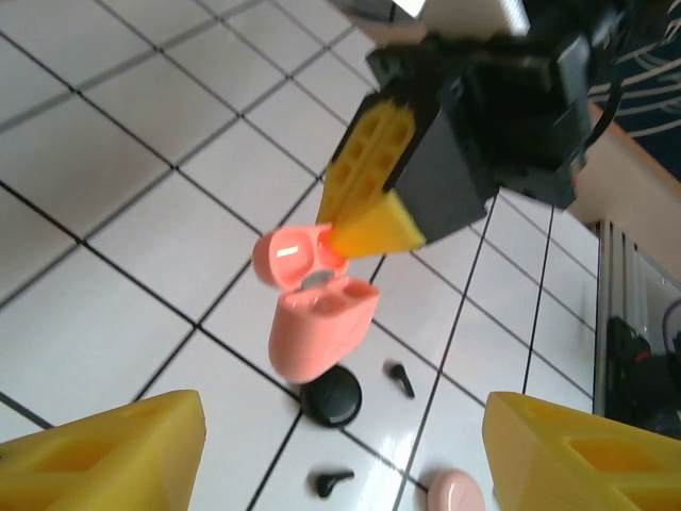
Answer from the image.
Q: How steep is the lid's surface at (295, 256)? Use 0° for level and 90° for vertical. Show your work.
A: Normal (right, down, forward): [0.87, 0.00, -0.49]
Up: [0.46, -0.45, -0.77]
Result: 39 degrees
